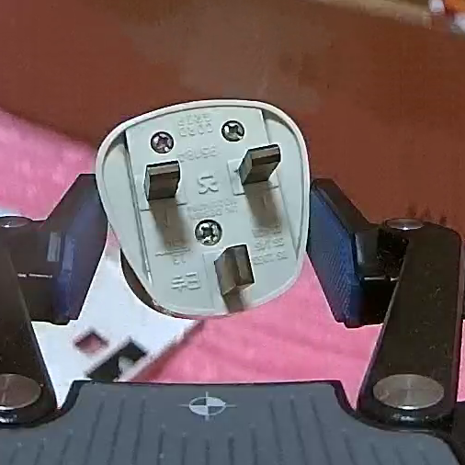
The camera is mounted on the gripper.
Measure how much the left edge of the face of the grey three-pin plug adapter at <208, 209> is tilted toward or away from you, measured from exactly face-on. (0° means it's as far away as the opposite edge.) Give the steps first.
Normal (right, down, forward): [0.07, -0.23, -0.97]
Result: Toward by 2°.
